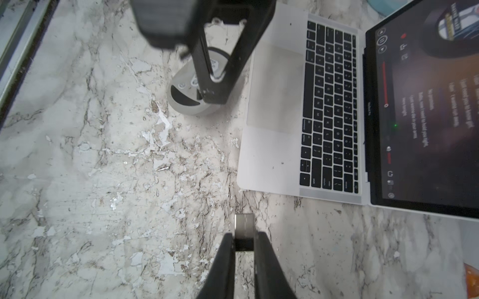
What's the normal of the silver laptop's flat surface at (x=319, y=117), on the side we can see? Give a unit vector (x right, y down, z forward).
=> x=0.18, y=-0.18, z=-0.97
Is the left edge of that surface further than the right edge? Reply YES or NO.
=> NO
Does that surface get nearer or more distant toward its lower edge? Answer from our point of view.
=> nearer
